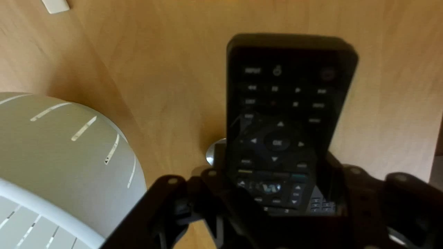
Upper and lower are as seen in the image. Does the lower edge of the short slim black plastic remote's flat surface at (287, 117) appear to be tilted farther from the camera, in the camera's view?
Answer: yes
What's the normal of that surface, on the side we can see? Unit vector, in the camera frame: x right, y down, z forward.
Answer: (-0.08, 0.56, -0.83)
